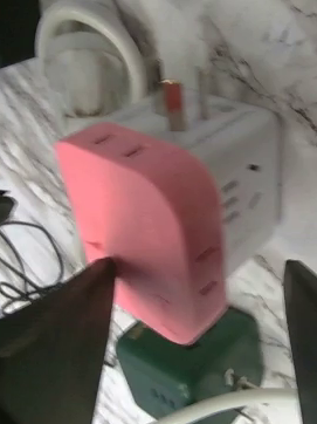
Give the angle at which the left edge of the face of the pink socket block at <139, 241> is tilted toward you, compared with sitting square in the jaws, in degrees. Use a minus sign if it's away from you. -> -37
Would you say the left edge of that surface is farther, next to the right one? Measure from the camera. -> yes
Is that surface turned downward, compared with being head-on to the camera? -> yes
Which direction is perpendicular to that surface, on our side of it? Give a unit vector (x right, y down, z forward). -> x=-0.69, y=0.47, z=-0.55
